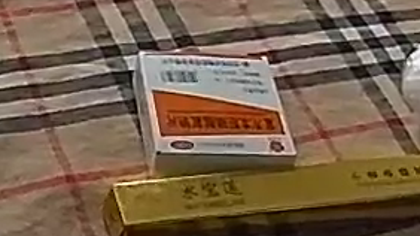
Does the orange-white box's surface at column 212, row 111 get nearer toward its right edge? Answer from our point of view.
no
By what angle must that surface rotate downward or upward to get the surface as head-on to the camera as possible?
turn it 44 degrees down
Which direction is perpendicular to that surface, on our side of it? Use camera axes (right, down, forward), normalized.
x=0.22, y=-0.67, z=-0.71
